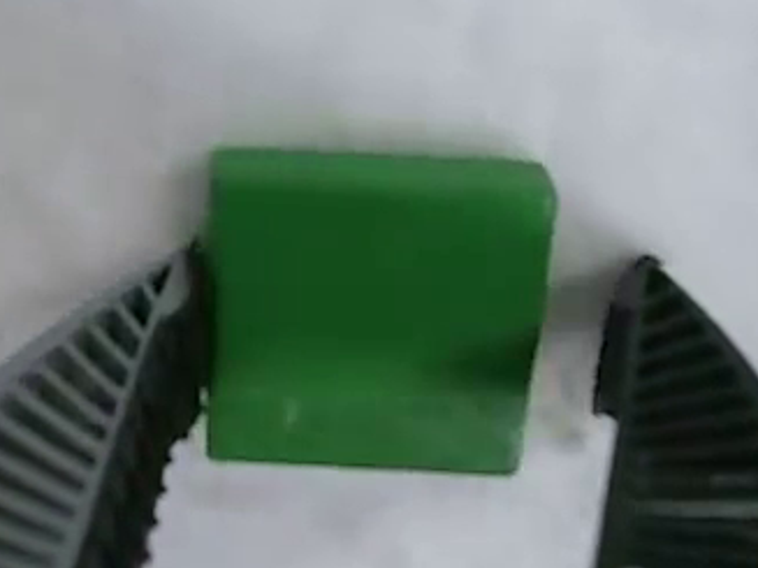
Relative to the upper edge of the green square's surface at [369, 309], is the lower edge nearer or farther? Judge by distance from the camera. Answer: farther
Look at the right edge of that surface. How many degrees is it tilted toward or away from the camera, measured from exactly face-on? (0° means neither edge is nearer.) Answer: away from the camera by 3°
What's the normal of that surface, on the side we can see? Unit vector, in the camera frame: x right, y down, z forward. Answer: x=0.05, y=0.47, z=-0.88
